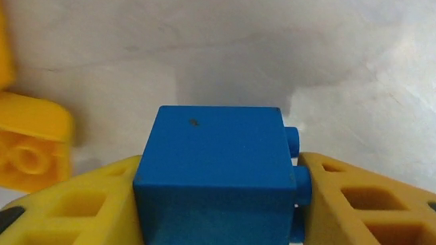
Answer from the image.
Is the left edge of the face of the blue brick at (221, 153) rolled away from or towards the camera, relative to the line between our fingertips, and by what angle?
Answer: Towards the camera by 1°.
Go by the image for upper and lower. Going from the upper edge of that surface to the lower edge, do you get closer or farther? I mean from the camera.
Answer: Closer.
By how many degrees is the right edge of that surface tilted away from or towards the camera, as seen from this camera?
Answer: 0°.
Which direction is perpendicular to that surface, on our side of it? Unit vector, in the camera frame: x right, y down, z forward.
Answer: [0.00, -0.80, -0.60]
